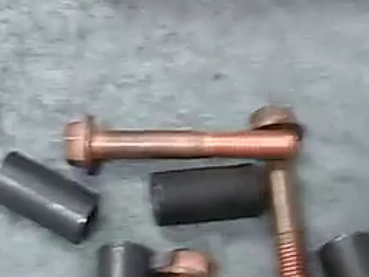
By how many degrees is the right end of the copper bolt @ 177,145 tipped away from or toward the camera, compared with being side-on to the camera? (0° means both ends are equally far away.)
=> 1° toward.
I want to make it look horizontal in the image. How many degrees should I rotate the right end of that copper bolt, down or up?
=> 0°.
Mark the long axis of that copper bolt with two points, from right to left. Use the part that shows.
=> 298,145 and 64,145
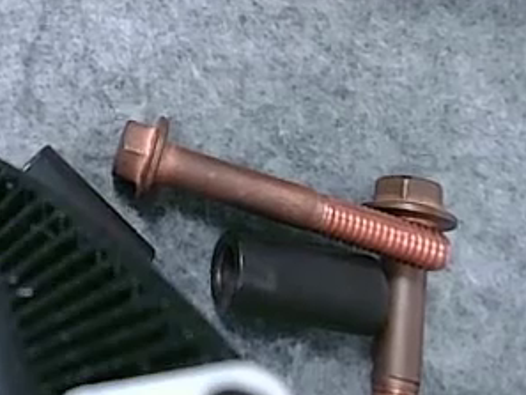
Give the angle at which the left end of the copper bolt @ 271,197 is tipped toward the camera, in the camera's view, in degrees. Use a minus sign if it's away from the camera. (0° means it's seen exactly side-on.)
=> 16
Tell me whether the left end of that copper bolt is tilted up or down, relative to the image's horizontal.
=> Up.
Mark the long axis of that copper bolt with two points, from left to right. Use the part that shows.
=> 118,148 and 449,254
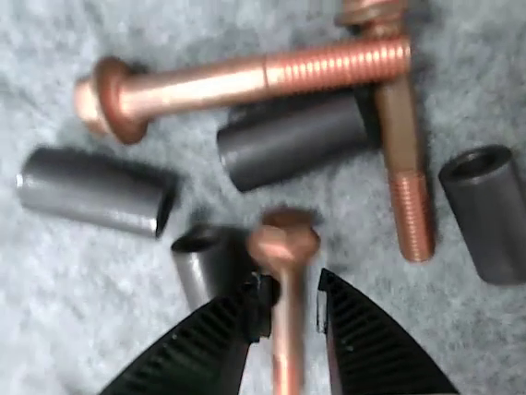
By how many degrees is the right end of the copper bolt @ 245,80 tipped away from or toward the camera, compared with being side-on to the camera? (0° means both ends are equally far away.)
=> 17° toward.
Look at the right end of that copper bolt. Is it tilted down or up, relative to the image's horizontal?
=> Up.
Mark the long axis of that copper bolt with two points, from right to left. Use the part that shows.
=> 409,52 and 76,109
